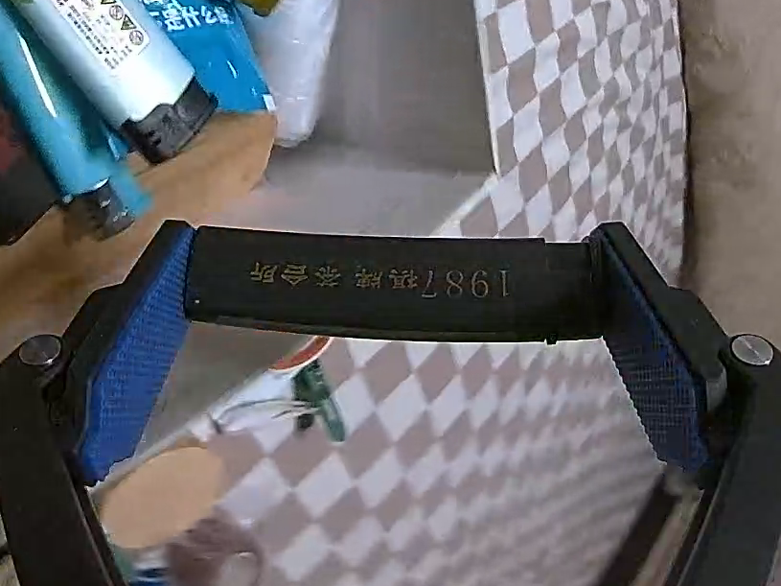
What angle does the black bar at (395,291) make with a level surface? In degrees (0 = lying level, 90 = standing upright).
50 degrees
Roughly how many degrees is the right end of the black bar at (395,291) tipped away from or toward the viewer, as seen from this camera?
Toward by 1 degree
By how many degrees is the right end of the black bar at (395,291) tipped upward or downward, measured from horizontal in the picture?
Down by 3 degrees
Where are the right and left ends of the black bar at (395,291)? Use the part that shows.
(604,294) and (187,270)
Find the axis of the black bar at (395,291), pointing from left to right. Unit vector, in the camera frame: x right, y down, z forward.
(1.00, 0.06, -0.02)
